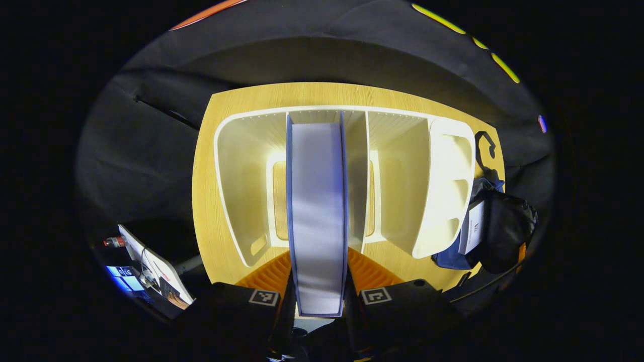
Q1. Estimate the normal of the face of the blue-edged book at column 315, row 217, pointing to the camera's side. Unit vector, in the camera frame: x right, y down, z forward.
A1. (0.01, -0.10, -0.99)

